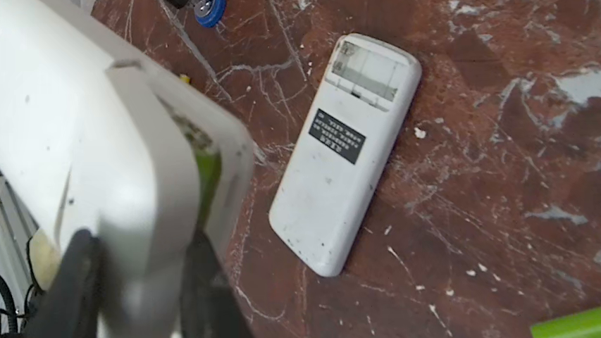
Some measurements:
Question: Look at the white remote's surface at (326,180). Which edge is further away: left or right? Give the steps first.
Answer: Normal (right, down, forward): [-0.62, -0.12, -0.77]
Result: left

